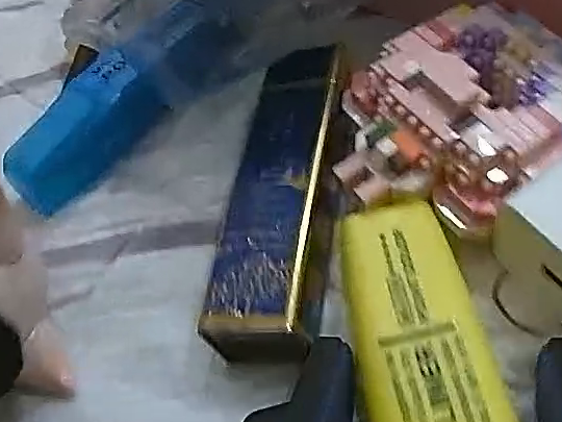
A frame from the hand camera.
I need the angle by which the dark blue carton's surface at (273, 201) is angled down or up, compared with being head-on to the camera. 38 deg up
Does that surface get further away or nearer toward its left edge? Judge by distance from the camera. further away
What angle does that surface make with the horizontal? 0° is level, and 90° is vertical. 6 deg
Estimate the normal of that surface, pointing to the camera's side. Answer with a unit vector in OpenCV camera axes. [-0.31, -0.58, -0.76]
